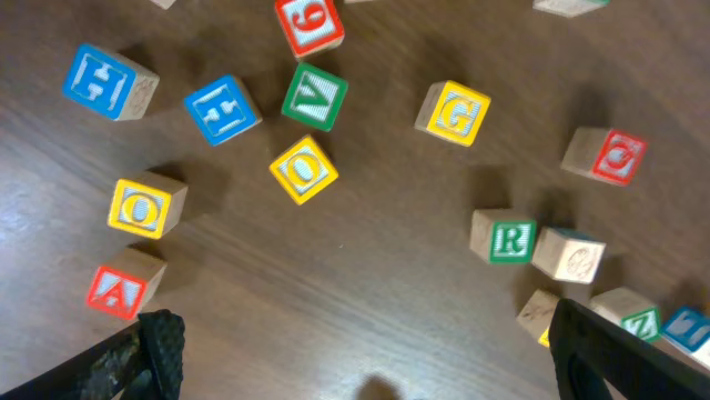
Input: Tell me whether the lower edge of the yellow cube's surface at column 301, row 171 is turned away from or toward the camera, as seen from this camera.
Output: Away.
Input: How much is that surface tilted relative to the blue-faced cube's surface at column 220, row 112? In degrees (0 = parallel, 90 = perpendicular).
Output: 1 degree.
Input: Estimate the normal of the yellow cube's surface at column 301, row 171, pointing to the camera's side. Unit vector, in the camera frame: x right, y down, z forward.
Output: (0.10, 0.25, -0.96)
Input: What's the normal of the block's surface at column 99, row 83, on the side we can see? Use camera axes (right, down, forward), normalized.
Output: (0.09, 0.24, -0.97)
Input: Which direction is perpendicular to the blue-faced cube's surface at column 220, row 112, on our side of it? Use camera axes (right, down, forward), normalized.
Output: (0.10, 0.26, -0.96)
